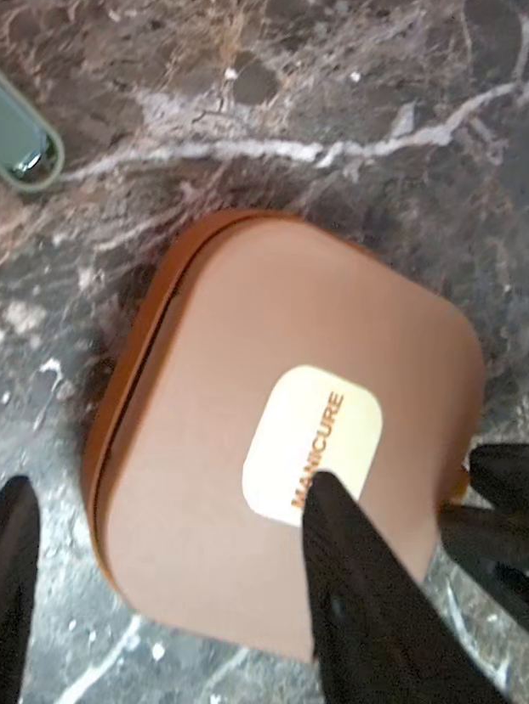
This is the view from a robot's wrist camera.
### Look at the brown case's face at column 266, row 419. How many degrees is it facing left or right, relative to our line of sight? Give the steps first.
Normal (right, down, forward): (0.46, 0.26, -0.85)
Result: right by 29°

